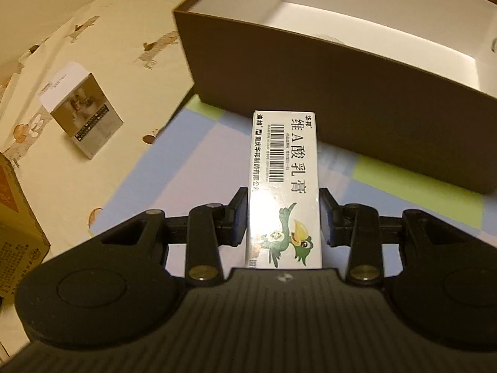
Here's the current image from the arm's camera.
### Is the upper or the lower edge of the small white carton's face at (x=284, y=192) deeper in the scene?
the upper edge

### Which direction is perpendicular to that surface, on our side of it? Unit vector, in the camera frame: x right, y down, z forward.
x=-0.08, y=-0.34, z=-0.94

